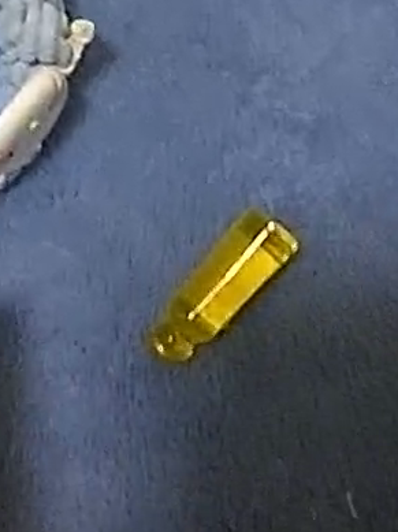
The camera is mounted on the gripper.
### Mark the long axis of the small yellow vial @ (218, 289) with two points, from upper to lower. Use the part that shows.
(277, 218) and (159, 360)

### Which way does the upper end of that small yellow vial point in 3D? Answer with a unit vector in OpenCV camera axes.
(0.64, -0.77, -0.01)

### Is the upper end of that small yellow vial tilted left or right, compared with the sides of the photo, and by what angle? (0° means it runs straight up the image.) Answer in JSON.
{"direction": "right", "degrees": 40}

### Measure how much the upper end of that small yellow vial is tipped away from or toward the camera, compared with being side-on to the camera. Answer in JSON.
{"direction": "toward", "degrees": 1}

